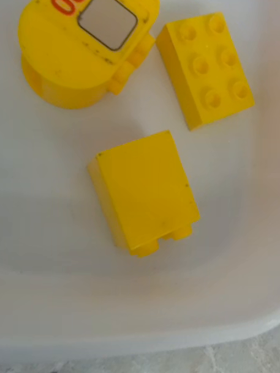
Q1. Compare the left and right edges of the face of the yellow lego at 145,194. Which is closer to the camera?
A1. left

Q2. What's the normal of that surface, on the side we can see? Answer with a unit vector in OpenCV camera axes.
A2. [0.21, -0.08, -0.97]

